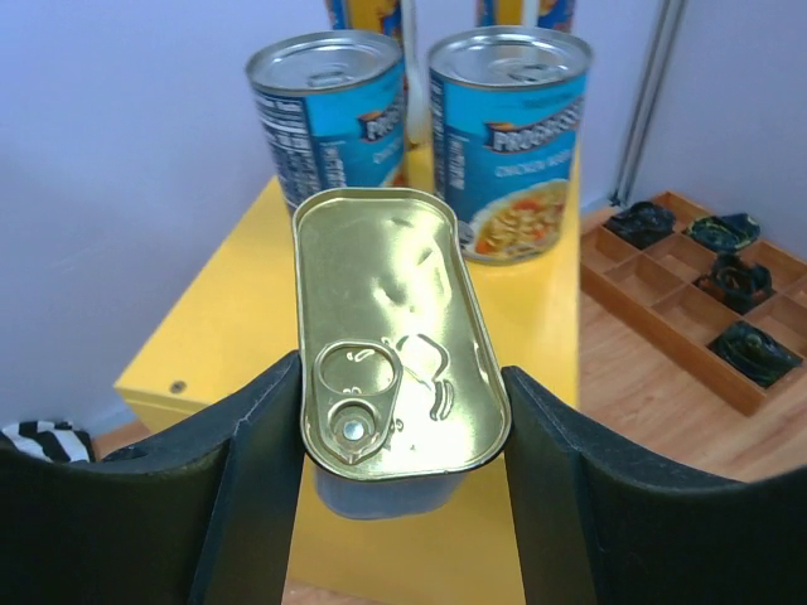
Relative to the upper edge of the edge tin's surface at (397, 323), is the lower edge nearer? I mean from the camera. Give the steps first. Normal (right, down, forward): [0.06, -0.62, -0.79]
Result: Yes
